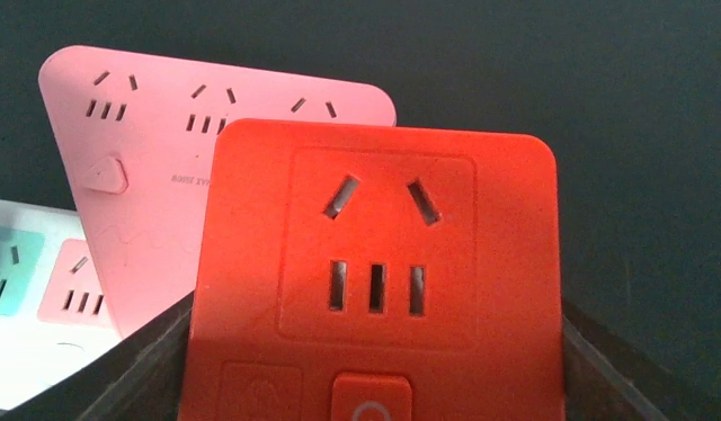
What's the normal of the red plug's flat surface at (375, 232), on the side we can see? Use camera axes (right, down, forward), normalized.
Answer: [-0.02, -0.09, -1.00]
